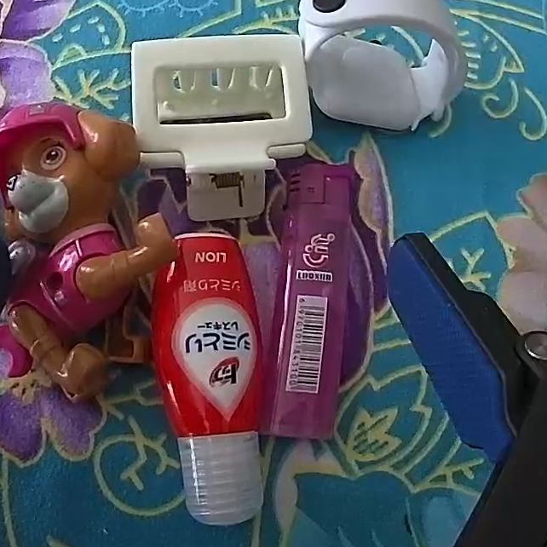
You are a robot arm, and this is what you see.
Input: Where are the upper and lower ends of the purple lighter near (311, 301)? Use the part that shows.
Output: (320, 163) and (295, 437)
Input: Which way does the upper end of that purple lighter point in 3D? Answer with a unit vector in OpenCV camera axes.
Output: x=0.09, y=-0.95, z=0.29
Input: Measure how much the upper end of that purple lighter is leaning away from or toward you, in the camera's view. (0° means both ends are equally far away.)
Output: 15° away
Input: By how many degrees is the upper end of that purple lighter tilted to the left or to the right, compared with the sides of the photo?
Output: 5° right
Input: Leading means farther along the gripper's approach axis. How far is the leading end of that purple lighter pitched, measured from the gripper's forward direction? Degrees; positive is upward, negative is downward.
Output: 40
